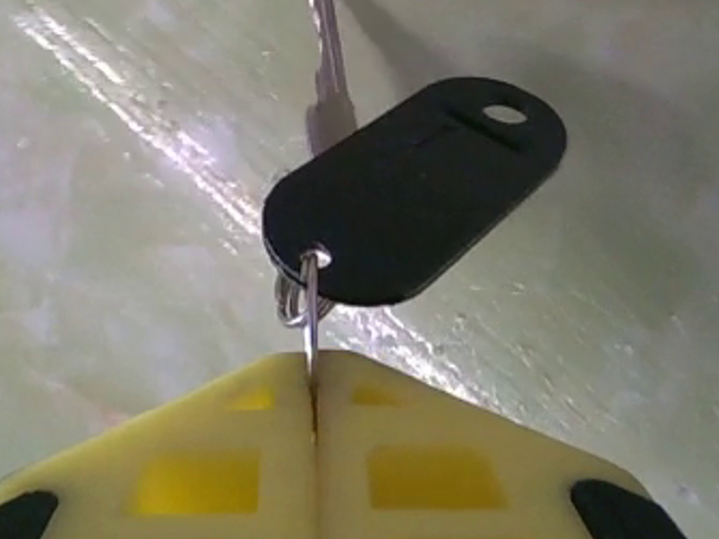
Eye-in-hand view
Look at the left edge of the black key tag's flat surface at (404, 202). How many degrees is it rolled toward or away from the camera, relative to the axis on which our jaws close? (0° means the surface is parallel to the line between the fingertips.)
8 degrees toward the camera
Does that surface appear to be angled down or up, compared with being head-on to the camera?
Up
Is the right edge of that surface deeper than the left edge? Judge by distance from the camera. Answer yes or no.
Yes
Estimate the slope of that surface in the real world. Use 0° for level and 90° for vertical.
59 degrees
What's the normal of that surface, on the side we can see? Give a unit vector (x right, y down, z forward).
x=0.16, y=-0.59, z=-0.79
